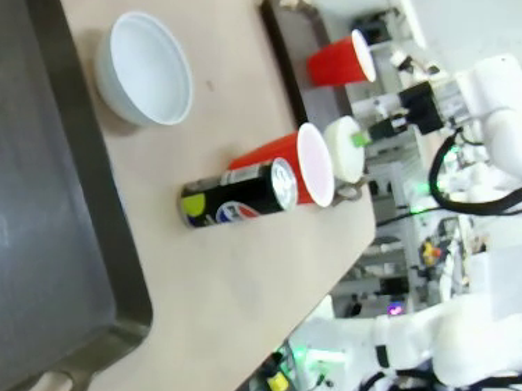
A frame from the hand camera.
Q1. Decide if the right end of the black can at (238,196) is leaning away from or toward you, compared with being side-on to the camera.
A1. toward

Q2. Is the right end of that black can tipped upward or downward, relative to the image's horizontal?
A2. up

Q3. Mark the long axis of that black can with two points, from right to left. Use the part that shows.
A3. (297,183) and (180,209)

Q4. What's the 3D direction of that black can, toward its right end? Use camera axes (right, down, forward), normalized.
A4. (0.87, -0.19, -0.46)

